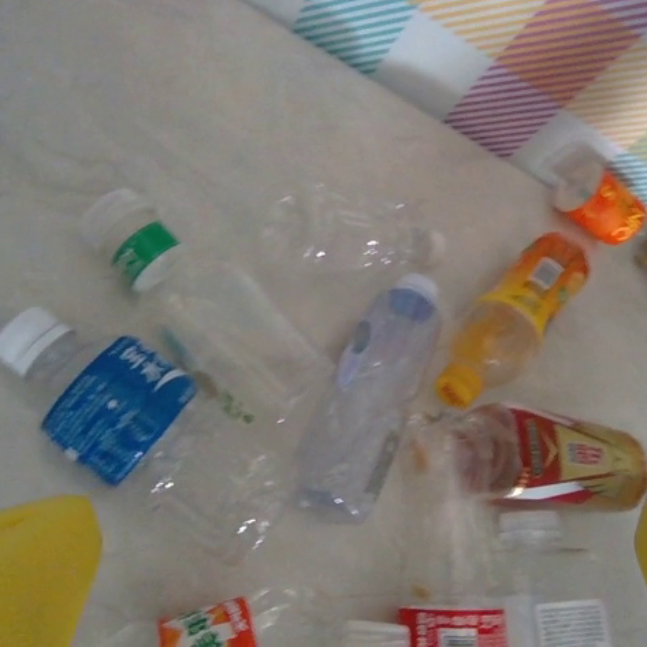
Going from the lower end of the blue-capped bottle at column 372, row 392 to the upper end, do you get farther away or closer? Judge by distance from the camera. Farther away
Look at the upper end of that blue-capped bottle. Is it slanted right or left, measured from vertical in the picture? Right
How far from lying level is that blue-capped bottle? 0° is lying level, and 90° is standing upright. 7°
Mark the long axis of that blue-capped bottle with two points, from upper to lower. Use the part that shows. column 421, row 274 and column 320, row 514
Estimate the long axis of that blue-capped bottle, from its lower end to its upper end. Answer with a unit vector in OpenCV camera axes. [0.38, -0.67, 0.63]
